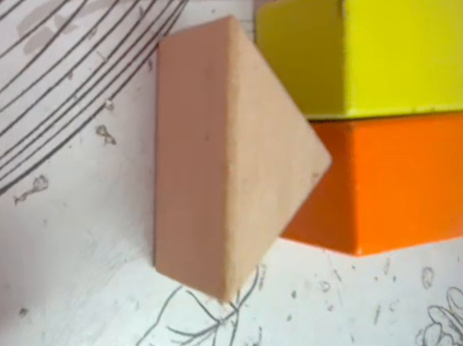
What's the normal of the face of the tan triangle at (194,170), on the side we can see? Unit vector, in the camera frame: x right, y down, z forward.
x=-0.74, y=0.02, z=-0.67
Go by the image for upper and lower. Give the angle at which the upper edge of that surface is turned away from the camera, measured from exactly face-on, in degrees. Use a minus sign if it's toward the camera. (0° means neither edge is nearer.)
-2
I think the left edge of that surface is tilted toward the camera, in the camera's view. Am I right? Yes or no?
No.
